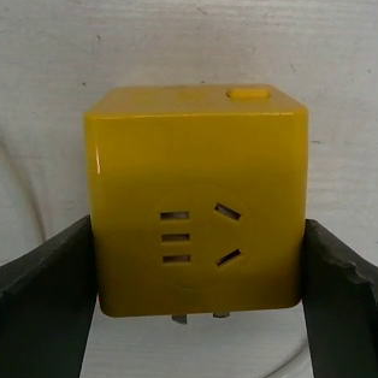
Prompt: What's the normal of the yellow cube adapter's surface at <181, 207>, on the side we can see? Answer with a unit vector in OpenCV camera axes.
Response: x=0.02, y=0.31, z=-0.95

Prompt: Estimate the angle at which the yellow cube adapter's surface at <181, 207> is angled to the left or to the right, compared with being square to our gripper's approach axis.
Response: 6° right

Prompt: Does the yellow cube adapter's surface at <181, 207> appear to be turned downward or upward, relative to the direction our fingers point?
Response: Up

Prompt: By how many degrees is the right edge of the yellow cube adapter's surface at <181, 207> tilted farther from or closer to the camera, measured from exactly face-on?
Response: 1° farther

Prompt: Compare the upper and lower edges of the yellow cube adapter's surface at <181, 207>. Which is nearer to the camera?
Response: Upper

